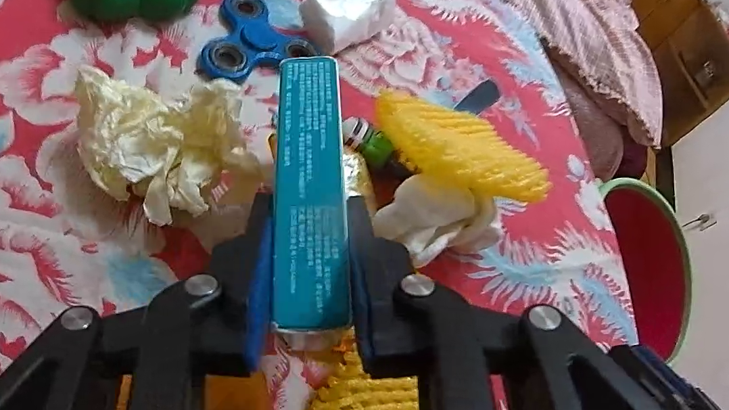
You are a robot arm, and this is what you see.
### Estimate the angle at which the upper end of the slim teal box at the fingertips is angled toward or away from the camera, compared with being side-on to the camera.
Away from the camera by 25°

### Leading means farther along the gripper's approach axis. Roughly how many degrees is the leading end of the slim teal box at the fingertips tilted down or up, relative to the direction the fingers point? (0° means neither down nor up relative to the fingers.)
Up by 38°

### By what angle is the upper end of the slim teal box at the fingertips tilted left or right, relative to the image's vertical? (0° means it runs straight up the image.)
Right by 1°

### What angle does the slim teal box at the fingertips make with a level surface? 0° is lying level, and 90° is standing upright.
2°

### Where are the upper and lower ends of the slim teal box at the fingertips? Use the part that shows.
(311, 56) and (308, 348)

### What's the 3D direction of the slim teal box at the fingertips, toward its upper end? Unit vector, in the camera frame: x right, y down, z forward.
(-0.05, -0.93, 0.37)

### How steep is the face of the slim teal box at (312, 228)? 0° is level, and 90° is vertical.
24°

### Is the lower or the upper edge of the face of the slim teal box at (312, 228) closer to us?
The lower edge

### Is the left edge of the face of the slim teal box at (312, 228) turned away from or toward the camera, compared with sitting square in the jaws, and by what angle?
Away from the camera by 1°

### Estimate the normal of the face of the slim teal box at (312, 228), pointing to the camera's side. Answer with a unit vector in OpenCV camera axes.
(0.10, -0.37, -0.92)

